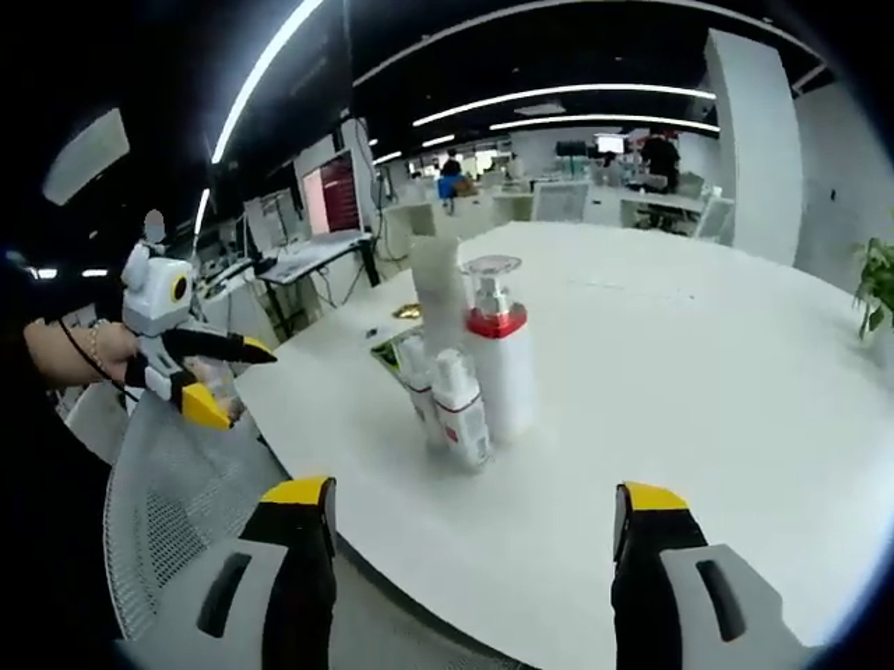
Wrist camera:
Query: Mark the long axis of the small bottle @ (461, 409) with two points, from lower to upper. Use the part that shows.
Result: (476, 469) and (447, 349)
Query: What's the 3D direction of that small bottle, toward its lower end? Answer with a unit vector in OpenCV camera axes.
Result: x=0.20, y=0.90, z=0.38
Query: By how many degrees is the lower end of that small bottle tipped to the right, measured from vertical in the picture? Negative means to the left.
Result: 14
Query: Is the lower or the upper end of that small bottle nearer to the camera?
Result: The upper end.
